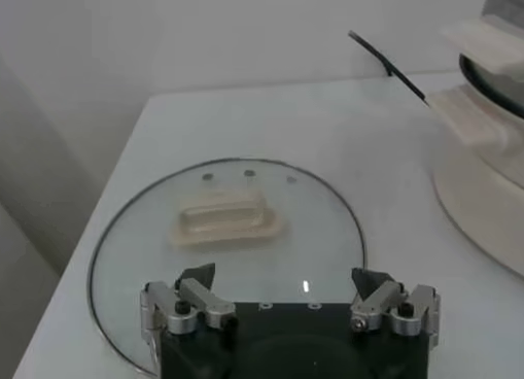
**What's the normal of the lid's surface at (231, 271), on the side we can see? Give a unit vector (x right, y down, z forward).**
[-0.06, -0.73, -0.68]

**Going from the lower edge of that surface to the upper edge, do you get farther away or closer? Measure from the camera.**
farther away

